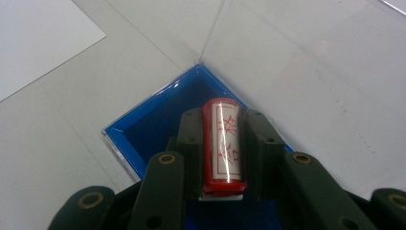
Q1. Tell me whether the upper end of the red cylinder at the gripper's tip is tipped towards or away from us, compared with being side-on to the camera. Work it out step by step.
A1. Ends: upper 219,98; lower 224,195
Axis, lower to upper (right, down, forward): (-0.02, -0.90, 0.43)
Result: Away

